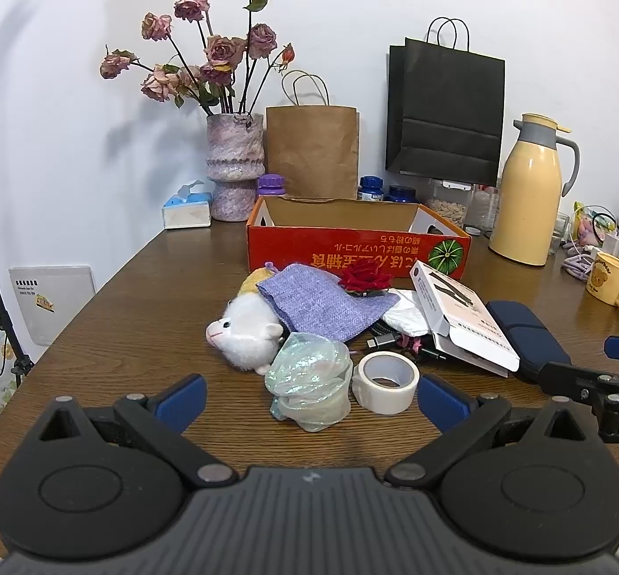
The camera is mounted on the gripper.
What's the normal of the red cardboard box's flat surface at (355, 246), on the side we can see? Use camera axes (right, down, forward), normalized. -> (0.05, 0.48, -0.87)
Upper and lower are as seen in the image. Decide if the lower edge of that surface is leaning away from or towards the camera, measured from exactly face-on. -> Away from the camera.
